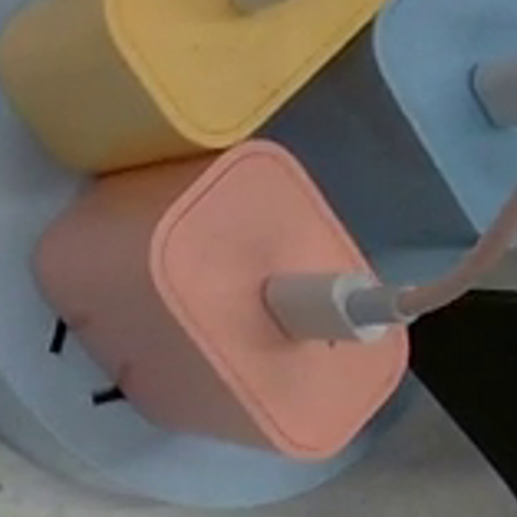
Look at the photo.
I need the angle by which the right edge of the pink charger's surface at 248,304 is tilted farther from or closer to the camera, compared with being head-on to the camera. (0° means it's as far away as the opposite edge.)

30 degrees farther.

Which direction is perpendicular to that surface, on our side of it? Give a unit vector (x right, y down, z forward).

(0.50, -0.01, -0.86)

